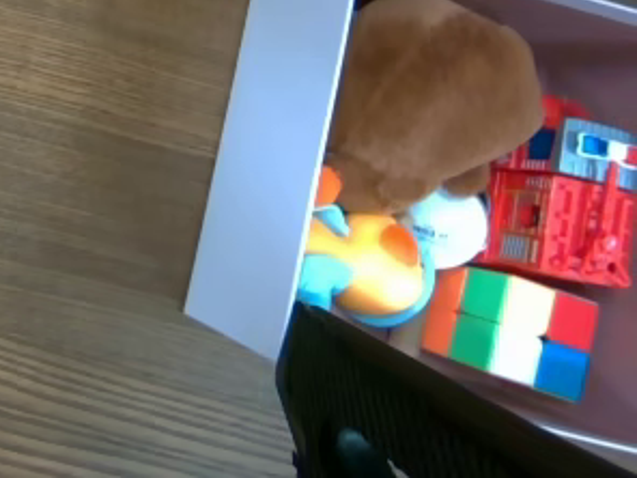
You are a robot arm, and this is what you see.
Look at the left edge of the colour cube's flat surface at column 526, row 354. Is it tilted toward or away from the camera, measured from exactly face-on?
Toward the camera
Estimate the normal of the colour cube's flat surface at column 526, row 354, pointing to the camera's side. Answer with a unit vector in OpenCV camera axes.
[0.47, 0.11, -0.87]
